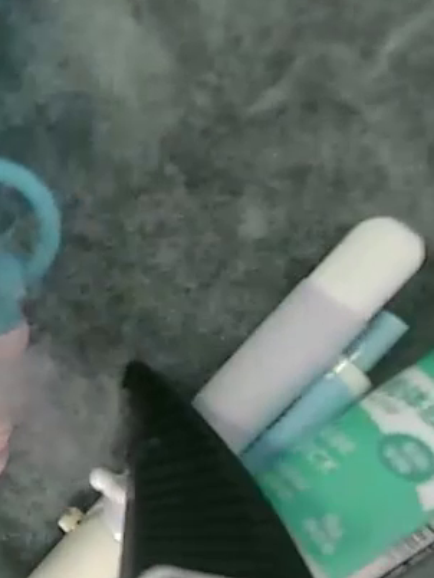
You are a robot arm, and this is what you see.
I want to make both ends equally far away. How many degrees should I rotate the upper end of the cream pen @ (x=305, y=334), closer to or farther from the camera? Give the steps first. Ends: upper (x=406, y=225); lower (x=214, y=432)
Axis, lower to upper (right, down, forward): (0.63, -0.77, -0.07)
Result: turn it 2 degrees farther from the camera
